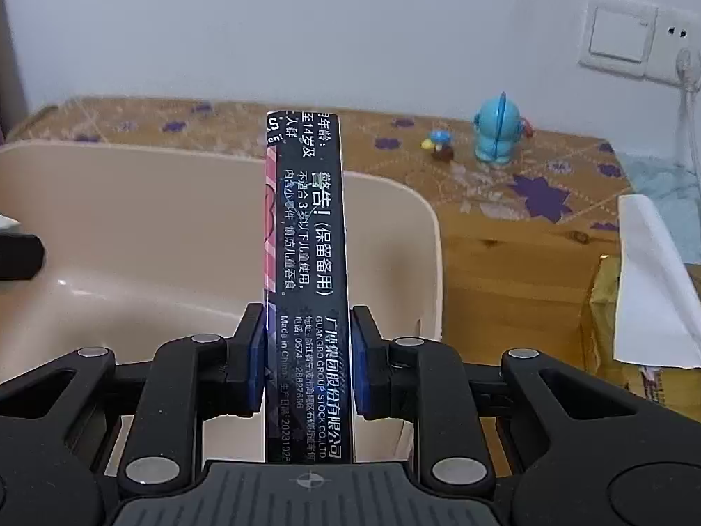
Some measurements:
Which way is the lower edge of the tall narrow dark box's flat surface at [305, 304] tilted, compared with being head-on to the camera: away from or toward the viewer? Toward
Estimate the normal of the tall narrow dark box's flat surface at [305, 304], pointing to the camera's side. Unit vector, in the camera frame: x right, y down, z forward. x=0.10, y=-0.34, z=-0.94
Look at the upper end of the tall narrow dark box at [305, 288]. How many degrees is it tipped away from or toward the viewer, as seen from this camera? 19 degrees away
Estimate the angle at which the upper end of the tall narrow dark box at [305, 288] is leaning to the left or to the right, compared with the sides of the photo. 2 degrees left
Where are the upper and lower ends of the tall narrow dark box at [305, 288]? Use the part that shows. [300, 110] and [311, 465]
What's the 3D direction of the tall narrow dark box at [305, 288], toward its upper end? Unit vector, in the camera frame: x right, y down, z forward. x=-0.06, y=-0.94, z=0.33
